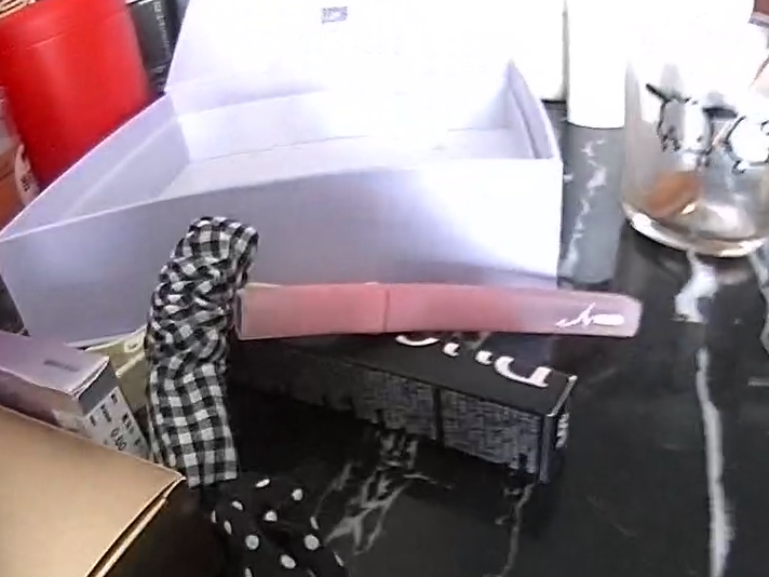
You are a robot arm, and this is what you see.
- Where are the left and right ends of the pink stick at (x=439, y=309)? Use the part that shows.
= (x=238, y=315) and (x=640, y=318)
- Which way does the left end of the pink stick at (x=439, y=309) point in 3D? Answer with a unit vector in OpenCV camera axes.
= x=-0.94, y=0.00, z=-0.34
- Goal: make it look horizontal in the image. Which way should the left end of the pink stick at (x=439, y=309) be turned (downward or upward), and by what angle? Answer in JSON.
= {"turn": "down", "degrees": 1}
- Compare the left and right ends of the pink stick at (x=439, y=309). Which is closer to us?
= the left end
